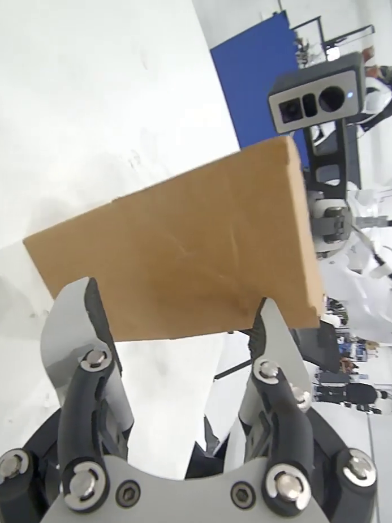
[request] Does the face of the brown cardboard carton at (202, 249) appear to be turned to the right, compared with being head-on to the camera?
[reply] No
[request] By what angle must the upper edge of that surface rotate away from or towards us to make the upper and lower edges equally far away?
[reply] Turn it away from us by 18 degrees
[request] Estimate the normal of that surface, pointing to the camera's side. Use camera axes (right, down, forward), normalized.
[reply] x=-0.30, y=0.34, z=-0.89
